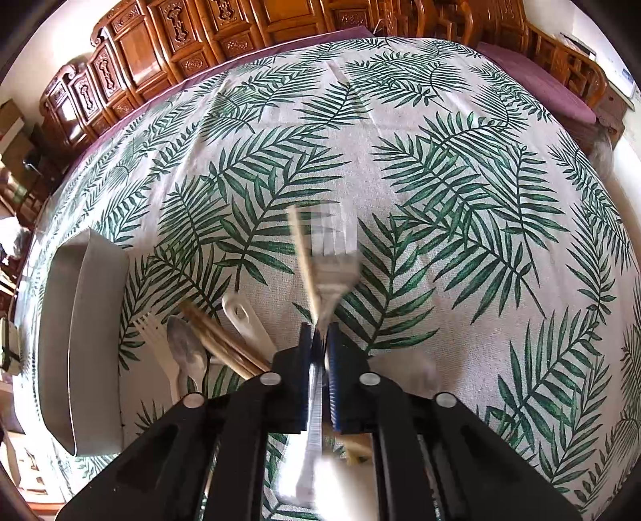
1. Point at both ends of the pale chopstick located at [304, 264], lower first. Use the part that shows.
[319, 322] and [291, 205]
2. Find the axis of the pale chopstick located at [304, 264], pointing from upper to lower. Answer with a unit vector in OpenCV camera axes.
[0.24, 0.85, -0.47]
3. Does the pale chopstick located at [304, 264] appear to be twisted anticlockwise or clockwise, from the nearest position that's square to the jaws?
anticlockwise
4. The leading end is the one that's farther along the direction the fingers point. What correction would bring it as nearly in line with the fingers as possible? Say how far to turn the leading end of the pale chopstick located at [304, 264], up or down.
turn it 49° down
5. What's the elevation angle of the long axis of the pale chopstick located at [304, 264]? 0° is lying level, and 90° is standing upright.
2°
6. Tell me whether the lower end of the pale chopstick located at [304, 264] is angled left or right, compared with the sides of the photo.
right
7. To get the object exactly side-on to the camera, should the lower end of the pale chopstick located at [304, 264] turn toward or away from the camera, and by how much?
turn it 30° away from the camera
